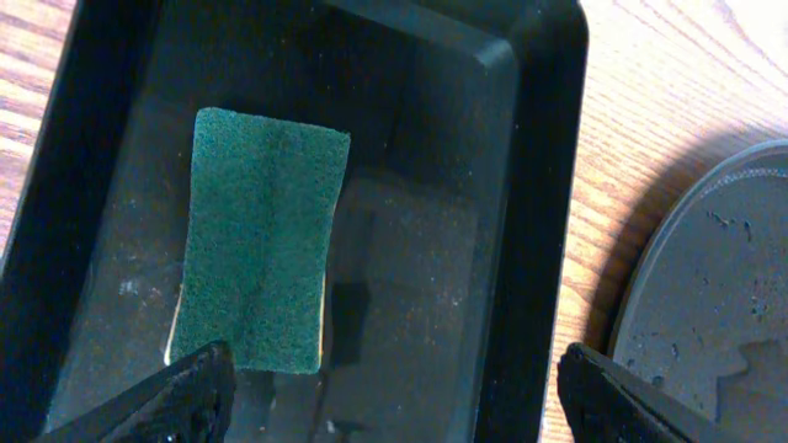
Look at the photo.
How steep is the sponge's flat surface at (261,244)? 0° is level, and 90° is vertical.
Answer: 3 degrees
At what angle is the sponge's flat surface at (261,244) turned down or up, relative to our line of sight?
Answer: 1 degree up
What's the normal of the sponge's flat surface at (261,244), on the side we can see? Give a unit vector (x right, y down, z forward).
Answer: (0.26, -0.07, -0.96)
